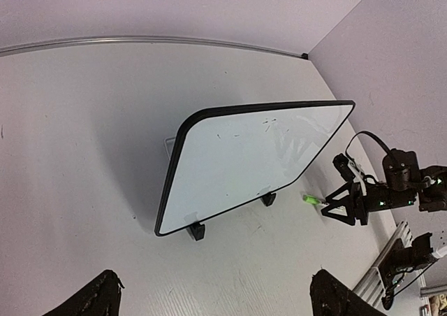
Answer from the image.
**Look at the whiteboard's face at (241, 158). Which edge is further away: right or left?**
Right.

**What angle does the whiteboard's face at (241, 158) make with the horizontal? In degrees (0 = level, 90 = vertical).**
75°.

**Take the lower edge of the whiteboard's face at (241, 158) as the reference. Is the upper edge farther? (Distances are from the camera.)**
No.

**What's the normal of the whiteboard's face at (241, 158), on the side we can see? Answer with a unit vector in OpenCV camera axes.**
[0.51, 0.73, -0.45]

